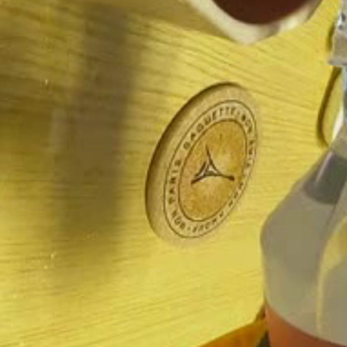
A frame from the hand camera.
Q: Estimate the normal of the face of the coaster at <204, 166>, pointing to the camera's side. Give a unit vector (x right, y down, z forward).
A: (0.71, 0.25, -0.66)
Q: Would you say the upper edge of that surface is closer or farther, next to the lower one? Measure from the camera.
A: closer
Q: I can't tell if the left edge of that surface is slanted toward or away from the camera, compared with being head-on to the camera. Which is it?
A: toward
